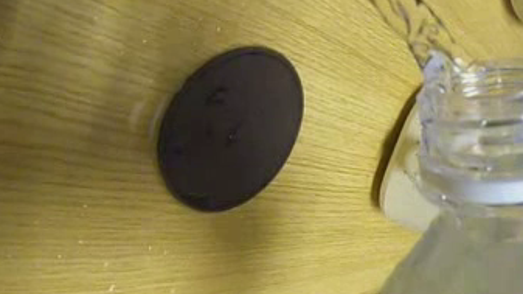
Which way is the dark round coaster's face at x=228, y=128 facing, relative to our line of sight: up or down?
Down
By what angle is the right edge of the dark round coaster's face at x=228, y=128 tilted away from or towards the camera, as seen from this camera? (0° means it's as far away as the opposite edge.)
37 deg away from the camera
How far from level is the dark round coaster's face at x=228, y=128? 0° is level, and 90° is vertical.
2 deg
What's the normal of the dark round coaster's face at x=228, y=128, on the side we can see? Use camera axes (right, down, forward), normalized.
(0.62, 0.33, -0.71)
